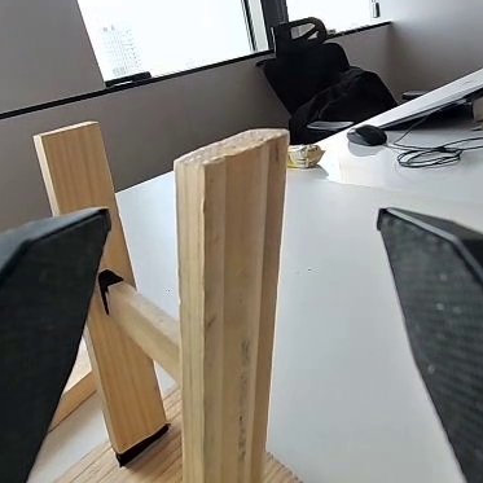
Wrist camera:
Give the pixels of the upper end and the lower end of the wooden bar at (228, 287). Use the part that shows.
(233, 128) and (222, 482)
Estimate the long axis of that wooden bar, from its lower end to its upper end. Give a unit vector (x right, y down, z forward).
[0.03, -0.88, -0.47]
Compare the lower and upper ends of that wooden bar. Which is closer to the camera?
Upper.
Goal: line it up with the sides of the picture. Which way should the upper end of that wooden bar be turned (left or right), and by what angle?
Turn it 2° left.
